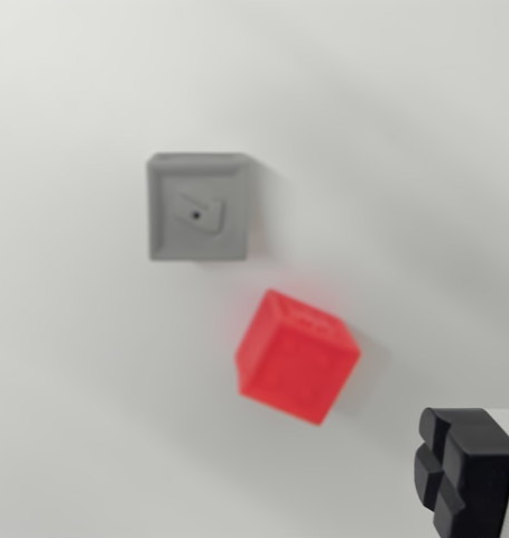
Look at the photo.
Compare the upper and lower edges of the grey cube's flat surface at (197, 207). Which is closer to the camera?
the upper edge
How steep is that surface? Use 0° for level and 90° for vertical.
2 degrees
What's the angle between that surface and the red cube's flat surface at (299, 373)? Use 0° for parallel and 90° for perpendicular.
3 degrees
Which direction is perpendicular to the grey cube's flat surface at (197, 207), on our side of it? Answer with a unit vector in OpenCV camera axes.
(0.12, 0.27, -0.96)
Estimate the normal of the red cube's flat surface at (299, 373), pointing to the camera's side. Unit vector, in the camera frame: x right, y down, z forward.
(0.09, 0.24, -0.97)
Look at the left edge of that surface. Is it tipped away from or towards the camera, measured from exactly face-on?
towards the camera
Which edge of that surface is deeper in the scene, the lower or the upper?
the lower edge
